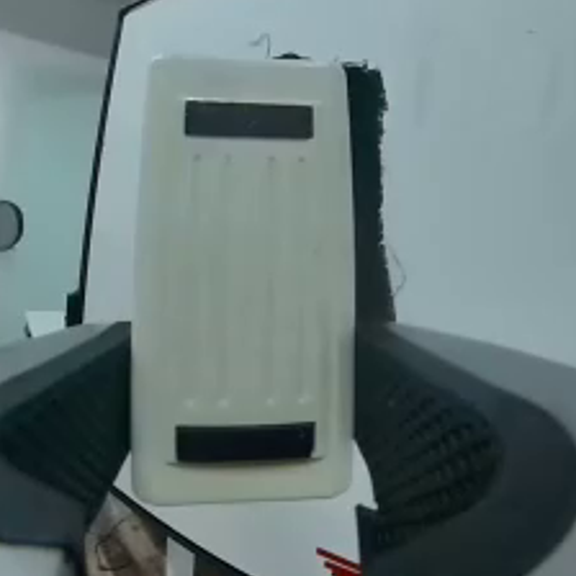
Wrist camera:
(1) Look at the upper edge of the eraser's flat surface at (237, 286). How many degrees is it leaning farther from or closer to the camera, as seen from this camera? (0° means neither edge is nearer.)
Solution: 5 deg closer
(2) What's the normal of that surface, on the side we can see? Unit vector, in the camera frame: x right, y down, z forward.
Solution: [0.17, 0.09, -0.98]
